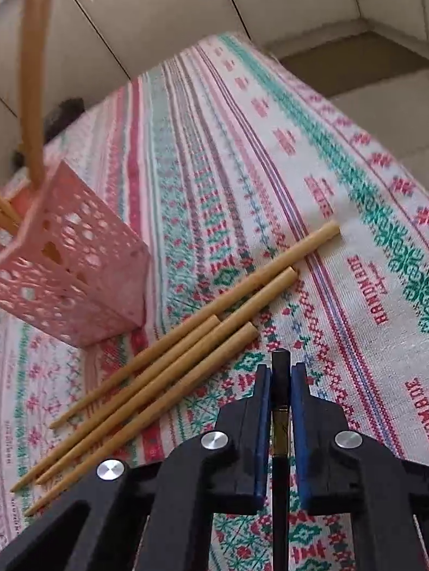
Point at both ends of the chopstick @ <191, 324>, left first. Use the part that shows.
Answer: <50, 427> and <337, 224>
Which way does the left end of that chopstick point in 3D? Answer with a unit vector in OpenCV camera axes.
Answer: (-0.81, 0.56, 0.17)
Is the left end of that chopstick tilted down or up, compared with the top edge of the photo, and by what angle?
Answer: 35 degrees down
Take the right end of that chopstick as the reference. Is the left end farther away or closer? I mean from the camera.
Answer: farther away
